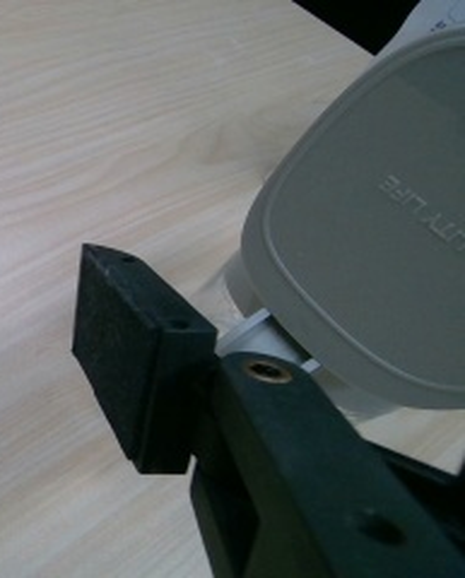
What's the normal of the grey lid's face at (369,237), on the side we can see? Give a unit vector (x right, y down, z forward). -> x=-0.54, y=0.33, z=-0.77
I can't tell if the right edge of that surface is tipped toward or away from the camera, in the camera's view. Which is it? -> Toward.
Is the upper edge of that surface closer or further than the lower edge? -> Closer.
